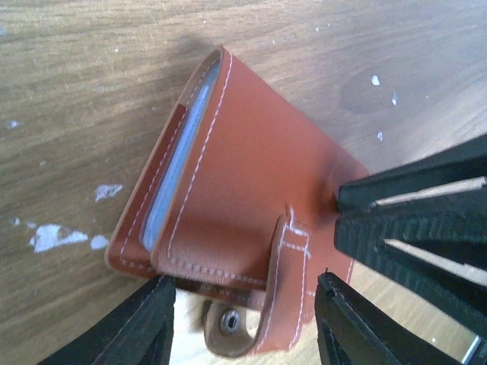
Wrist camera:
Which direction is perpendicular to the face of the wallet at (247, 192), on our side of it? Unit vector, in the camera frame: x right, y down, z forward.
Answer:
(0.65, 0.01, -0.76)
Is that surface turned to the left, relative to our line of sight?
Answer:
No
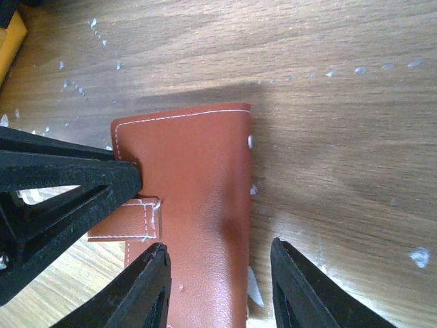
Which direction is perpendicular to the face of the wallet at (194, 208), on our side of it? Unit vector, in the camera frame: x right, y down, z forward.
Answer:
(-0.48, 0.04, -0.88)
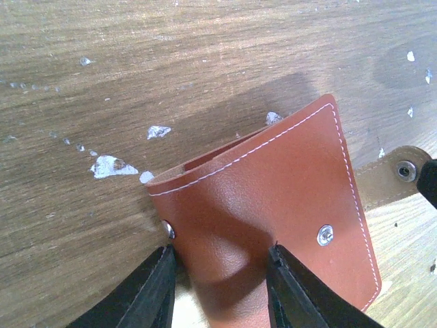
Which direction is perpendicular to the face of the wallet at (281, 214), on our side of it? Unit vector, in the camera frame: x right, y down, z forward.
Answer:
(0.44, 0.11, -0.89)
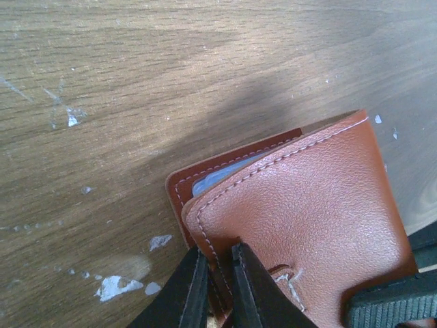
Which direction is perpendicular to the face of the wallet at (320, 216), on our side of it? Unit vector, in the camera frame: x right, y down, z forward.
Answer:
(0.20, 0.12, -0.97)
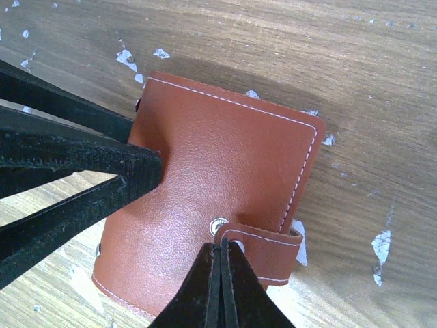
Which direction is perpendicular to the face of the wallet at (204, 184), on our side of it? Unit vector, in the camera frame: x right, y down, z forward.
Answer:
(-0.21, 0.00, -0.98)
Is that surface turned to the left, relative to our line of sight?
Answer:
Yes
